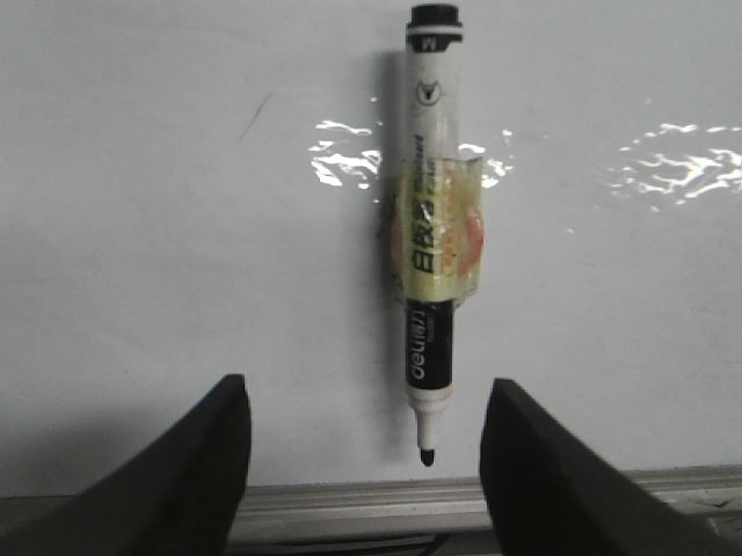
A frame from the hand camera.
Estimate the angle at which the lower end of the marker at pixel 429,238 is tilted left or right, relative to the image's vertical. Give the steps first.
Ends: lower 428,466; upper 431,4
Result: 0°.

